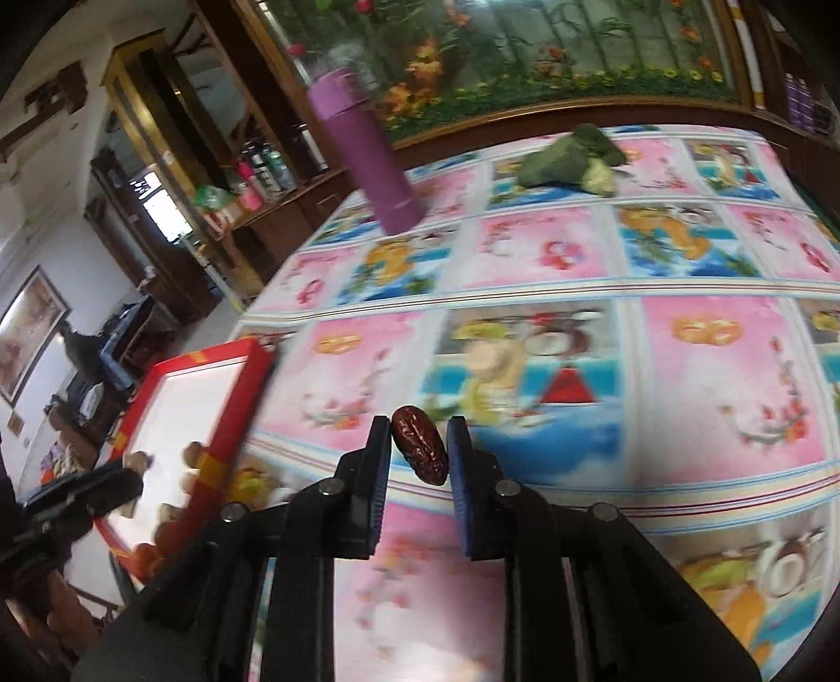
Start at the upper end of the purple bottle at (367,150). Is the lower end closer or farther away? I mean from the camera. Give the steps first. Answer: Ends: lower (408,230); upper (324,73)
Axis, upper to lower (right, down, forward): [0.37, 0.63, 0.68]
Result: farther away
